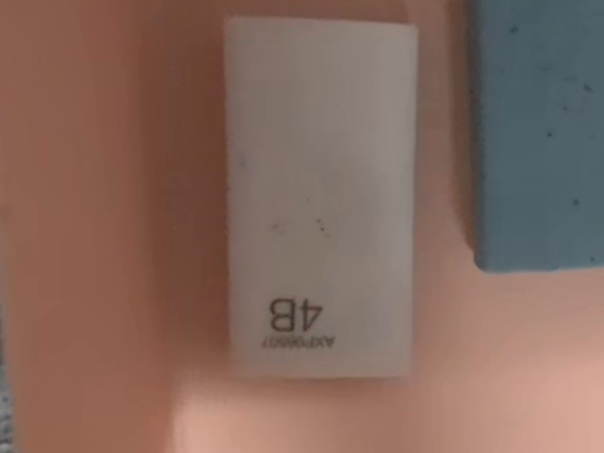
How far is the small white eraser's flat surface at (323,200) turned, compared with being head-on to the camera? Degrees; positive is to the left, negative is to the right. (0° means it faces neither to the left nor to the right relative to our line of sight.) -1
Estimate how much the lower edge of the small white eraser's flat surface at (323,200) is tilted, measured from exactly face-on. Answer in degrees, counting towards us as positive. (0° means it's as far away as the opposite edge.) -7
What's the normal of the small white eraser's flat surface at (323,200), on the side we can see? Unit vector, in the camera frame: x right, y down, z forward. (0.00, 0.15, -0.99)
